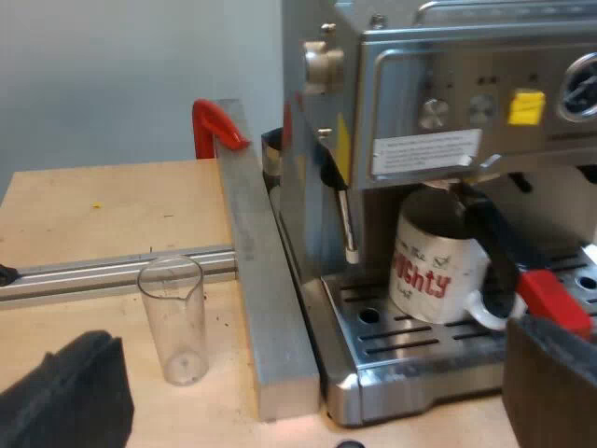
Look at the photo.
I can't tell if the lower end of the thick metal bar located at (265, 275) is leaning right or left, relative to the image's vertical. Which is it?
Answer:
right
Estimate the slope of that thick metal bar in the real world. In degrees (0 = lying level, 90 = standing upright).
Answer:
0 degrees
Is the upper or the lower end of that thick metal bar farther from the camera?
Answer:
upper
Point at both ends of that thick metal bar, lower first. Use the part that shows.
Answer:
(297, 416) and (234, 137)
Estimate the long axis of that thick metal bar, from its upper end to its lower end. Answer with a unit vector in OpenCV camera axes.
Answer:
x=0.19, y=0.58, z=-0.79
